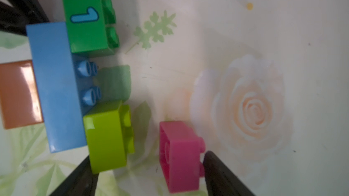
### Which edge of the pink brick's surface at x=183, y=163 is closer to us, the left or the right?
the left edge

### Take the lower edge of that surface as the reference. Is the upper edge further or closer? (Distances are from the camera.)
closer

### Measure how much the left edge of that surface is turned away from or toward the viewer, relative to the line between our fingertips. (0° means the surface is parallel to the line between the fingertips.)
6° toward the viewer

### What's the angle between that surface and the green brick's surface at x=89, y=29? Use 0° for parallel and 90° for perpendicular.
5°

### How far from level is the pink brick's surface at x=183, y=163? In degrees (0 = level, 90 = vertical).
2°

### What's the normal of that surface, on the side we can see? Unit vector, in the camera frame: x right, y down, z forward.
[0.26, 0.19, -0.95]

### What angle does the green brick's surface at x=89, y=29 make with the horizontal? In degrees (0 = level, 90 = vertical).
3°

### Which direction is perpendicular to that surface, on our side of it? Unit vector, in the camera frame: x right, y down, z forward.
[0.34, 0.21, -0.92]

